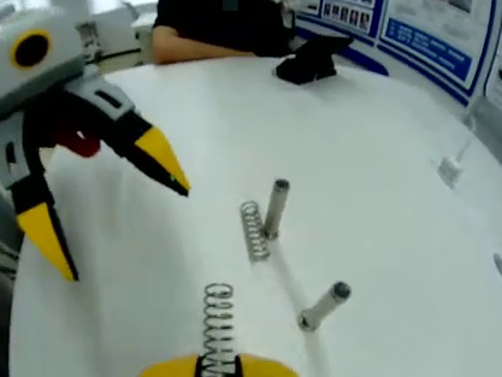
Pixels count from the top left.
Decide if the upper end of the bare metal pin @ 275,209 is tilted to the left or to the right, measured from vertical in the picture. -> right
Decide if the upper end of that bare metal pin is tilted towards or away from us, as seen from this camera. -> towards
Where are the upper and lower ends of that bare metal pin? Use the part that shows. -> 283,179 and 268,239
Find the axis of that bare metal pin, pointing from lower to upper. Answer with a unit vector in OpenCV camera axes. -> [0.09, -0.72, -0.69]
